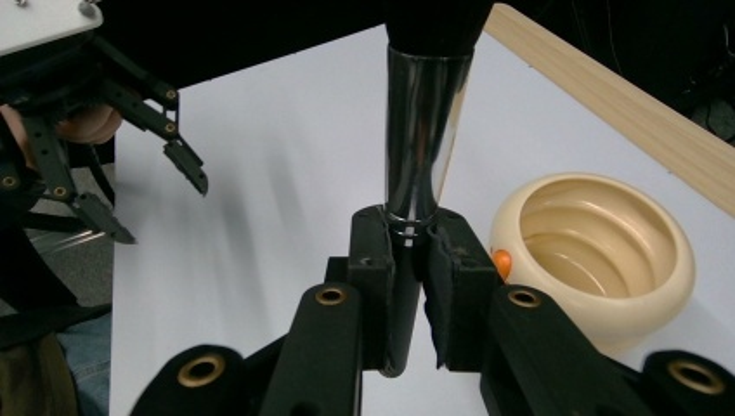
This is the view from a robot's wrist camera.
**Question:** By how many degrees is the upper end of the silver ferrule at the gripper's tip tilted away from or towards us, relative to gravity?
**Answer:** Away by 11°.

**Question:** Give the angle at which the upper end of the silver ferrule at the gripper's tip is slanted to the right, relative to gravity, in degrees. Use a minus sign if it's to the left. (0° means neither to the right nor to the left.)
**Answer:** 7

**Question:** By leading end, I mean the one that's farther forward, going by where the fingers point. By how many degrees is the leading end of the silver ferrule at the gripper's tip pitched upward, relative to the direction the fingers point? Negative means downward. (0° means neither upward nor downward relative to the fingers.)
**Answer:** -65

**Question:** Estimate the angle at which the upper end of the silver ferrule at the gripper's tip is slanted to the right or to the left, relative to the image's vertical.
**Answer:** Right by 6°.

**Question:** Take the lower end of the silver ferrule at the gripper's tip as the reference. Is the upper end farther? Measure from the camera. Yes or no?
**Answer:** No.

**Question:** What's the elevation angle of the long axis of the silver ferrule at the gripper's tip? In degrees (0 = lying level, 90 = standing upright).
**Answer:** 77°.

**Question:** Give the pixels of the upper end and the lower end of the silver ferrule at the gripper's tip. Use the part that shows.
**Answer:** 427,50 and 407,245

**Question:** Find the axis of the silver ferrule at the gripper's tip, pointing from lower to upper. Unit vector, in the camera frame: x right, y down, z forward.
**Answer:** x=0.00, y=-0.74, z=-0.67

